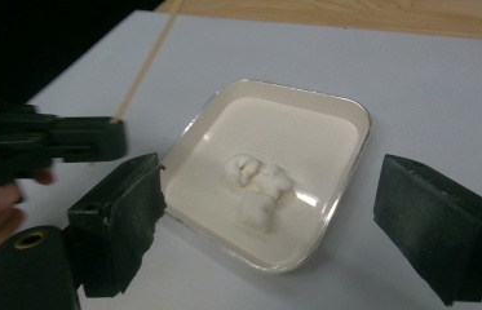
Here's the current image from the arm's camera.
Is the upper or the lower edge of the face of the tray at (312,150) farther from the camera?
upper
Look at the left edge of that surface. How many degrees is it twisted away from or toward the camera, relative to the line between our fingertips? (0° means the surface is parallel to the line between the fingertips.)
17 deg away
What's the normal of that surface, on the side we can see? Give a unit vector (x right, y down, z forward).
x=-0.29, y=-0.57, z=-0.77
